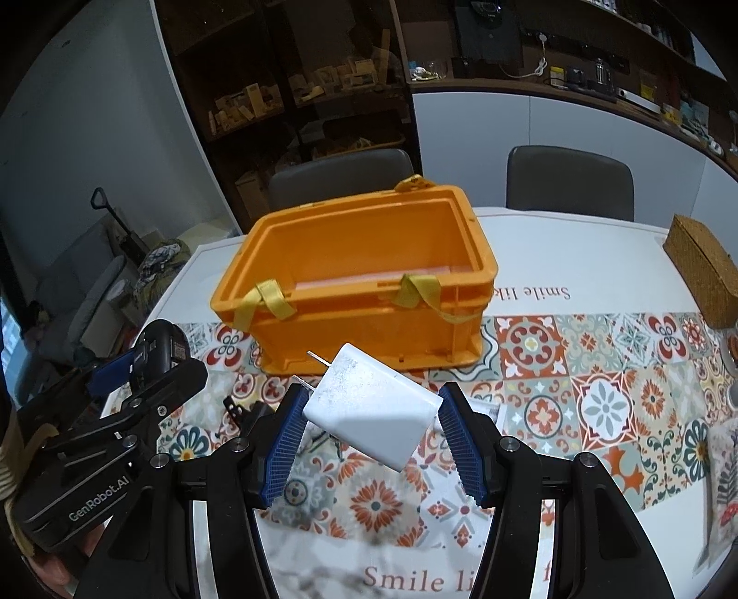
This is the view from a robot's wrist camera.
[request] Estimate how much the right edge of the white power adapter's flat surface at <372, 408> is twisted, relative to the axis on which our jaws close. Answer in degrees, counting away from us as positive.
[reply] -4
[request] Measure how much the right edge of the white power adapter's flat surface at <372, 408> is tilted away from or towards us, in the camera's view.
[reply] 4 degrees towards
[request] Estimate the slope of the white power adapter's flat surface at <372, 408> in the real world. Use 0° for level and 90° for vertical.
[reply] 24 degrees
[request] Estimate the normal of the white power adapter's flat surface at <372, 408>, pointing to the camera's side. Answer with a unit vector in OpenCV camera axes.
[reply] x=-0.08, y=-0.34, z=-0.94
